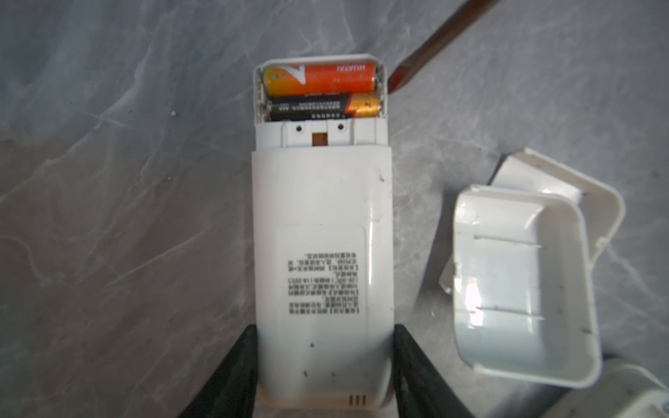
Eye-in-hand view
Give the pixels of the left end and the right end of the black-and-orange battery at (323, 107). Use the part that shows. (267, 109) and (380, 105)
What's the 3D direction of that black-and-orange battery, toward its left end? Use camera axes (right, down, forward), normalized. x=-1.00, y=0.01, z=0.02
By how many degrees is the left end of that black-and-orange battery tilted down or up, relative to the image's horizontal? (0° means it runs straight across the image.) down by 2°
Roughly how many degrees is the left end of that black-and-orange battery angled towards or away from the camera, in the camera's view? away by 4°
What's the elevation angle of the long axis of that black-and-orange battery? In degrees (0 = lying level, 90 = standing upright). 6°
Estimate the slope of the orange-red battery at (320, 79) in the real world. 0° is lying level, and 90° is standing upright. 5°
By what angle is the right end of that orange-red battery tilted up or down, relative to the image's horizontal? up by 3°
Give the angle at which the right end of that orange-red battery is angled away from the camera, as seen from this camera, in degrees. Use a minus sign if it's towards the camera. -5
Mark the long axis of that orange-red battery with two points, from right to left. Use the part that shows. (375, 76) and (264, 82)
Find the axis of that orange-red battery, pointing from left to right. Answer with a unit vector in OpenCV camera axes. x=1.00, y=-0.01, z=-0.04
